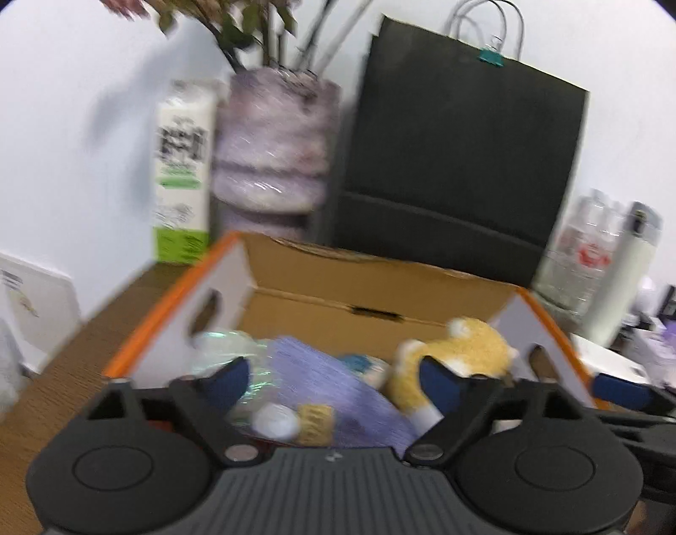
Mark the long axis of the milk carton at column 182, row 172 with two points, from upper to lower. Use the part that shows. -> column 190, row 81 and column 182, row 263
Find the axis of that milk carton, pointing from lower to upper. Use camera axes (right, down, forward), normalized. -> (0.16, -0.90, -0.41)
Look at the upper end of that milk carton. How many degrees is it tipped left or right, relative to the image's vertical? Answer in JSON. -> {"direction": "right", "degrees": 3}
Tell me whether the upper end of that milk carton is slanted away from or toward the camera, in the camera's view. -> toward
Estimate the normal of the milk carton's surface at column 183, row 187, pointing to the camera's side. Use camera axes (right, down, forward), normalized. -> (0.15, 0.44, -0.89)
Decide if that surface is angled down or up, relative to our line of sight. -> down
